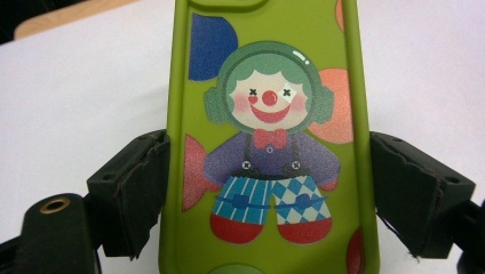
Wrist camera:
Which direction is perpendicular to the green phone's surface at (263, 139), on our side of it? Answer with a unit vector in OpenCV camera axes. x=0.00, y=-0.17, z=-0.98
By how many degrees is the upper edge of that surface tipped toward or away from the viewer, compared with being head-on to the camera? 9 degrees away from the viewer
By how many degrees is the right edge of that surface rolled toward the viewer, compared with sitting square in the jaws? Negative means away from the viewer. 0
